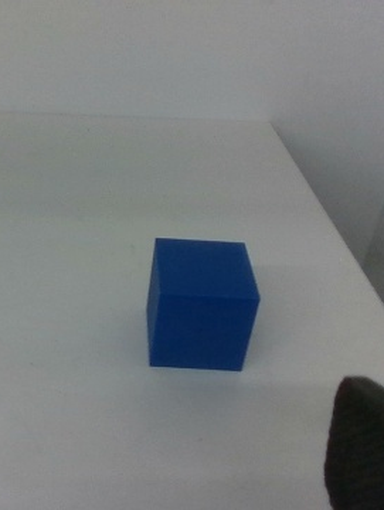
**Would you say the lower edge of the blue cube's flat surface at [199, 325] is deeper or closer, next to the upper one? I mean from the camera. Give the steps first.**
Normal (right, down, forward): x=0.09, y=0.60, z=-0.80
Result: deeper

